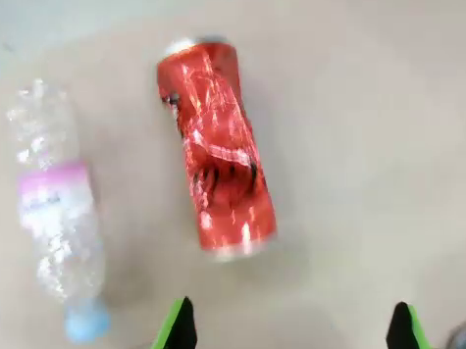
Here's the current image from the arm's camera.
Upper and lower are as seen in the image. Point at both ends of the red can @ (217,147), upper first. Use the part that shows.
(188,39) and (247,254)
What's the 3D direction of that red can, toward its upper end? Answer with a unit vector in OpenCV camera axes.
[-0.27, -0.96, 0.00]
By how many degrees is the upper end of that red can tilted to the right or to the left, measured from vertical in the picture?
left by 15°
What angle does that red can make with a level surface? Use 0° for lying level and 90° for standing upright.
1°
